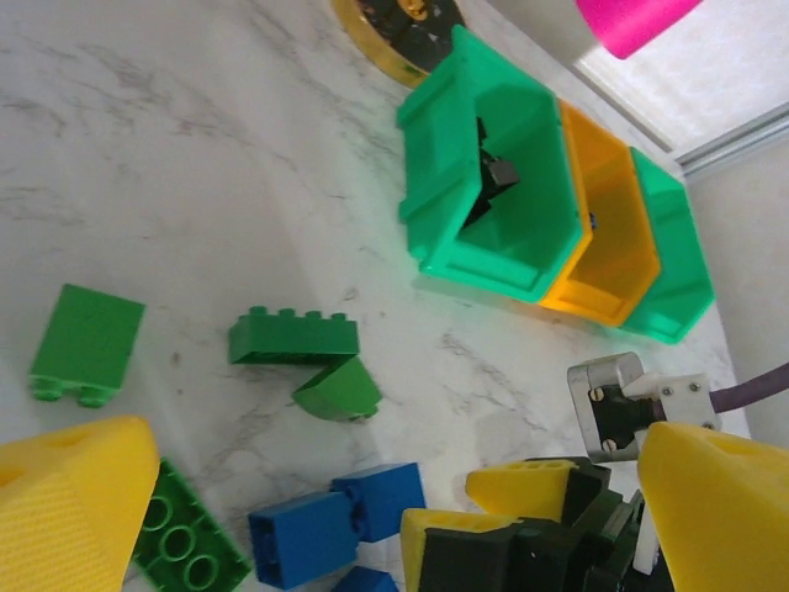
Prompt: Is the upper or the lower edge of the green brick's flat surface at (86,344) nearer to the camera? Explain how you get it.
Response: Normal (right, down, forward): [0.59, -0.31, -0.74]
Result: The lower edge.

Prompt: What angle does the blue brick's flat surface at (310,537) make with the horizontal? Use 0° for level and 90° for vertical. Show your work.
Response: Normal (right, down, forward): [0.62, -0.29, -0.73]
Up: [0.60, -0.30, -0.74]
Result: 2 degrees.

